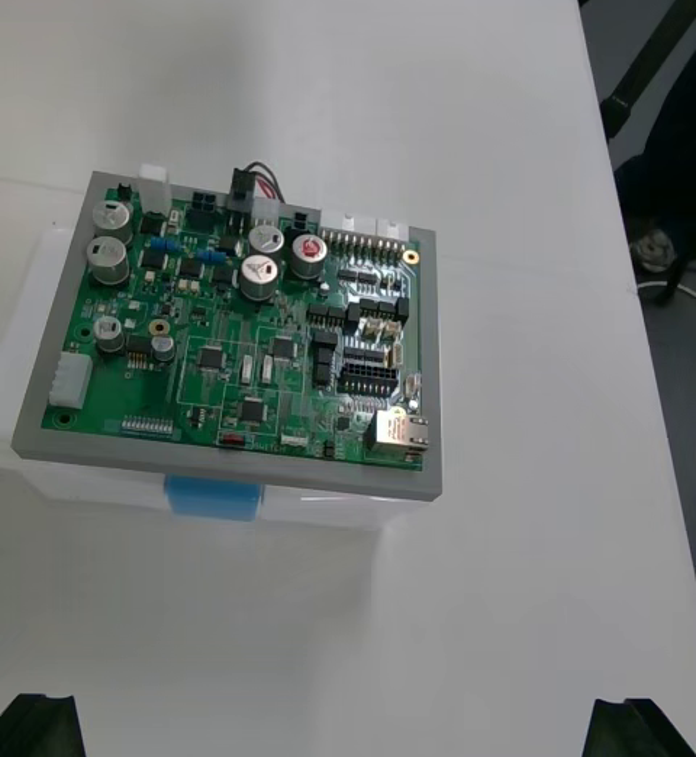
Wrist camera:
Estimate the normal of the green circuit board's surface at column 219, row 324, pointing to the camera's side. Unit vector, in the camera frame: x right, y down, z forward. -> [0.19, -0.47, -0.86]
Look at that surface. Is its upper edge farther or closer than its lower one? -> Farther.
